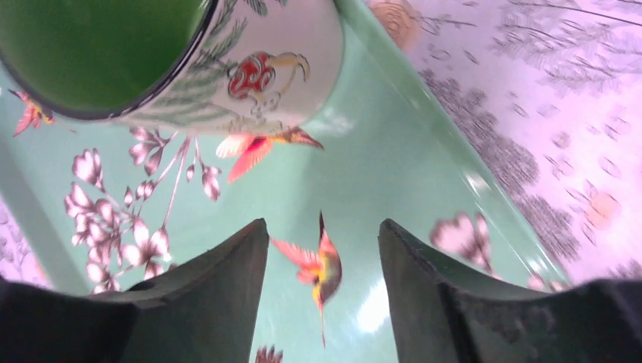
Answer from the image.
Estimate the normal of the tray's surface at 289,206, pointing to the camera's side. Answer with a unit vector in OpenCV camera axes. [-0.32, 0.09, -0.95]
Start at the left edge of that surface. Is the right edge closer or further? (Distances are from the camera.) closer
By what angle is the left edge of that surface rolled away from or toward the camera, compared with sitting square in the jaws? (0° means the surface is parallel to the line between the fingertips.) away from the camera by 17 degrees
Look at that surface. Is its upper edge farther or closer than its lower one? closer
